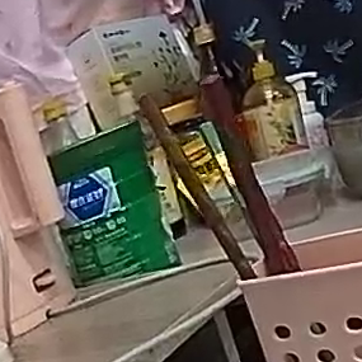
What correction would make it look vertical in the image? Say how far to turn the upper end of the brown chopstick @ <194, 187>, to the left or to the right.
turn it right by 31 deg
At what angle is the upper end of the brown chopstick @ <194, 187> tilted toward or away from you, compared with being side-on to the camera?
away by 7 deg
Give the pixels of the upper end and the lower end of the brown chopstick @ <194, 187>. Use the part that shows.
<141, 96> and <250, 278>
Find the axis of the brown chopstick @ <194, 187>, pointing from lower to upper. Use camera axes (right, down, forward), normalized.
(-0.53, -0.84, 0.13)
